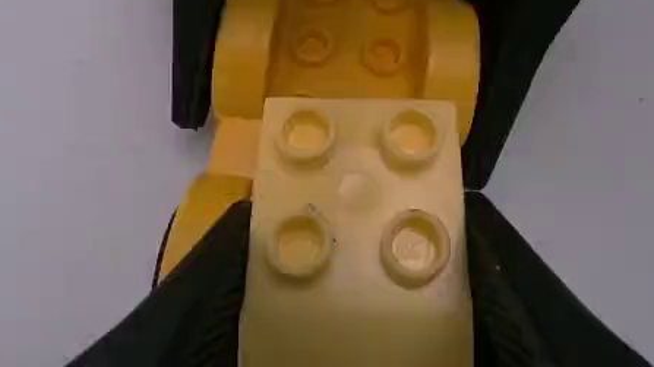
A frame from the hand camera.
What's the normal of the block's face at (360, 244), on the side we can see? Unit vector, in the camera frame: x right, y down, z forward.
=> (-0.05, -0.24, -0.97)
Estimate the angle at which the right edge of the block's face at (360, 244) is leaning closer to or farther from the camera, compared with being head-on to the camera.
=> 0°
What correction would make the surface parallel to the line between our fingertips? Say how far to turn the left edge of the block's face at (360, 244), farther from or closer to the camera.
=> 0°
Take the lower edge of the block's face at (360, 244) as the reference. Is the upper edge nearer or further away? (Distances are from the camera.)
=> further away
